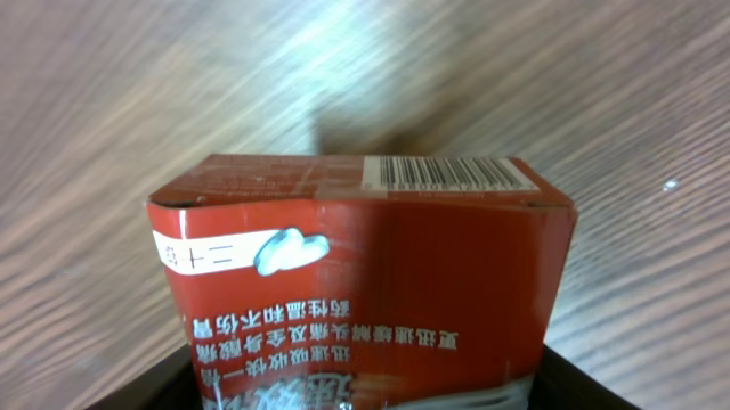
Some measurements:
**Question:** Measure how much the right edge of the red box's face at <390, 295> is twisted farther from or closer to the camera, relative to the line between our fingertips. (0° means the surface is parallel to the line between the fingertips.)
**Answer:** 2 deg closer to the camera

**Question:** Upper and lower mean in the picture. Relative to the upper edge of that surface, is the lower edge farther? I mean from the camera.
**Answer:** yes

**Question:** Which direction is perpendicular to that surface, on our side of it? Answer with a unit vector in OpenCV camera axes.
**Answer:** (-0.04, 0.31, -0.95)

